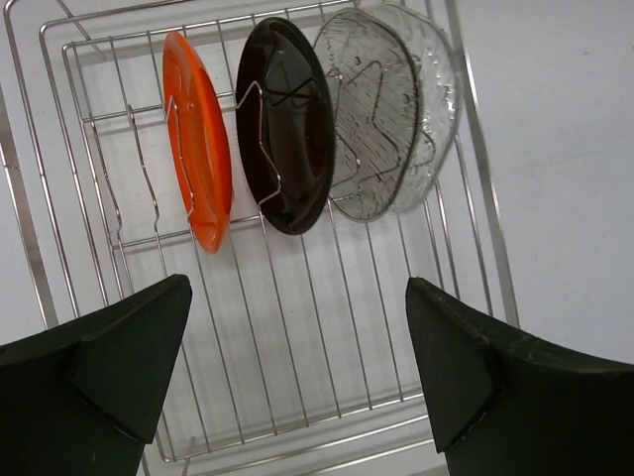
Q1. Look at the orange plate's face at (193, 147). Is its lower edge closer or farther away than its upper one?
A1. farther away

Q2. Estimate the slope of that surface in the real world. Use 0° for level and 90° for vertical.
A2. 70°

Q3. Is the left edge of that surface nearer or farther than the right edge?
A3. farther

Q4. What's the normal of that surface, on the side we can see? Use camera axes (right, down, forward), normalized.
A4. x=-0.87, y=0.22, z=-0.44

